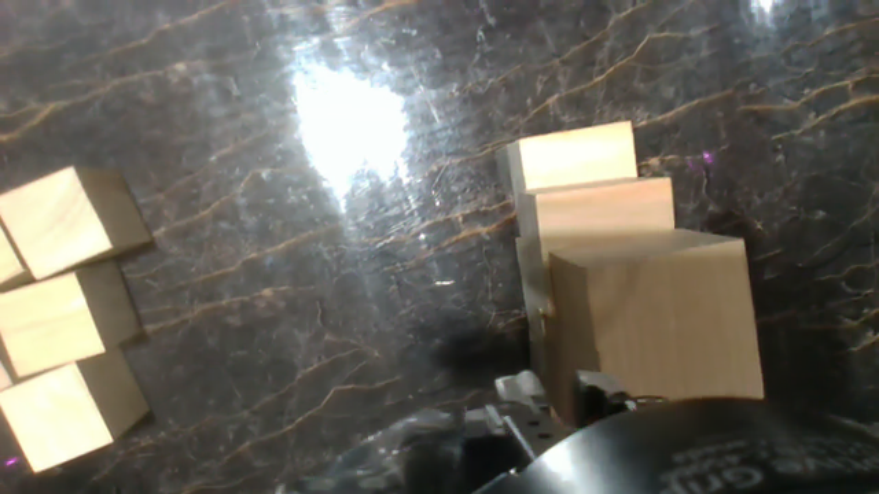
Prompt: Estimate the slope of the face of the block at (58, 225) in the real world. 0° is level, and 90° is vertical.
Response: 1 degree

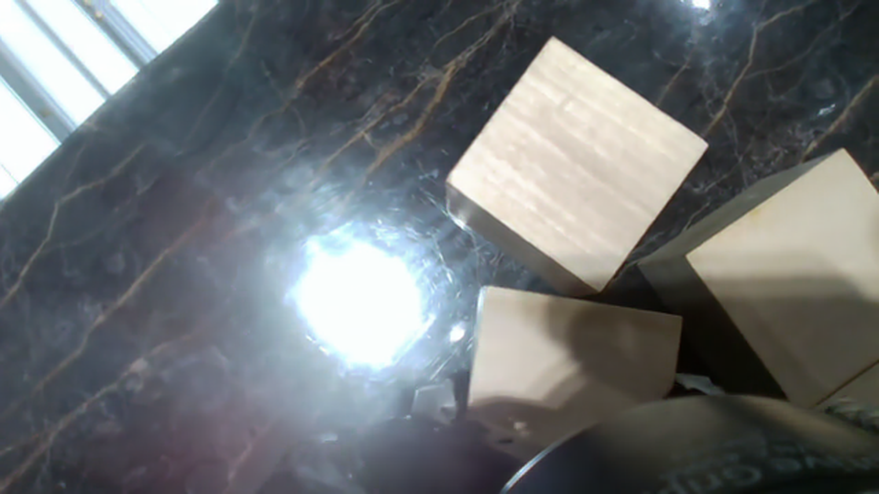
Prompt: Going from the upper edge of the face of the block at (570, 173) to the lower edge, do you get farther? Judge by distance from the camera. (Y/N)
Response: N

